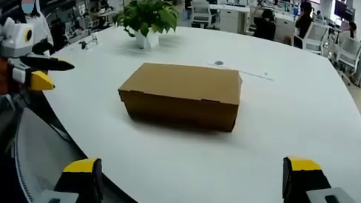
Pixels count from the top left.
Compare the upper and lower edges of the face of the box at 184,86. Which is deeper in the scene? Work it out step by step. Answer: Normal (right, down, forward): x=-0.07, y=-0.77, z=-0.64
Result: The upper edge.
